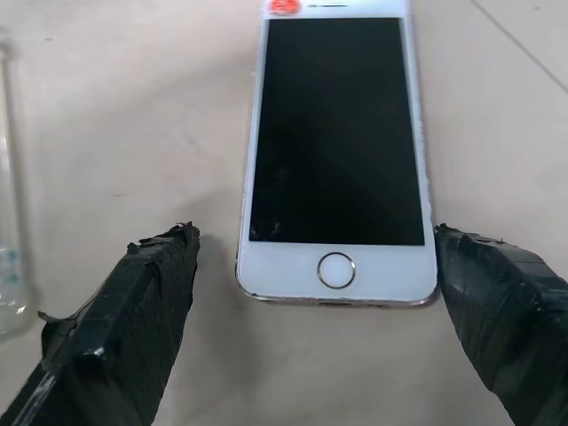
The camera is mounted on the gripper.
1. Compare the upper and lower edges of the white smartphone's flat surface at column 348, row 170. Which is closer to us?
lower
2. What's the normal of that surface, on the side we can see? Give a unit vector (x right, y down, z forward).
[-0.05, -0.35, -0.93]
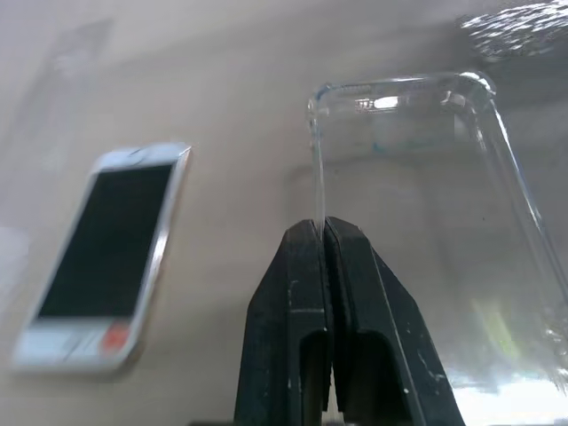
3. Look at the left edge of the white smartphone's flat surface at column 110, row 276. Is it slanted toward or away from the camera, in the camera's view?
away
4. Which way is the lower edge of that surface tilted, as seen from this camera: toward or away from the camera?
toward
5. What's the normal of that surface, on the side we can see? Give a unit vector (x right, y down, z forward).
[-0.19, -0.54, -0.82]
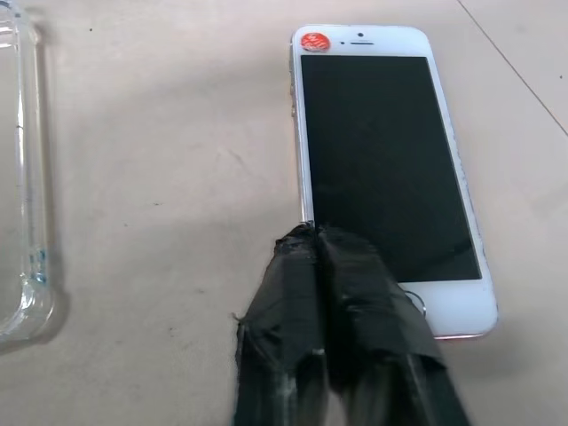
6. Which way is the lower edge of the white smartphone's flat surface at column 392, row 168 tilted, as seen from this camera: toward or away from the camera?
toward
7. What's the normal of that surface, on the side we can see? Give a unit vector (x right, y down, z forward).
[0.06, -0.39, -0.92]
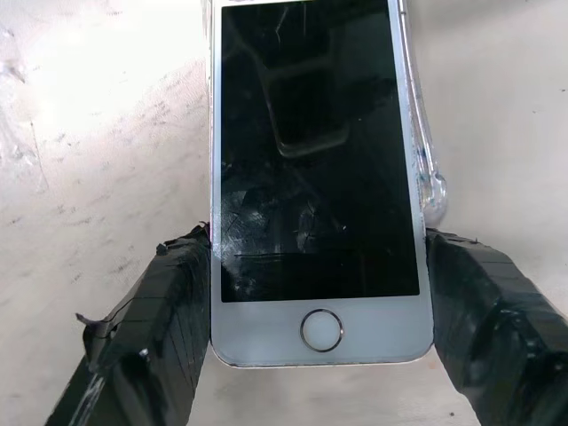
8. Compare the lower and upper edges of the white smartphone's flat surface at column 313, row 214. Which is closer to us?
lower
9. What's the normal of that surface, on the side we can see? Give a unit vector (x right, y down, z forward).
[-0.06, -0.17, -0.98]
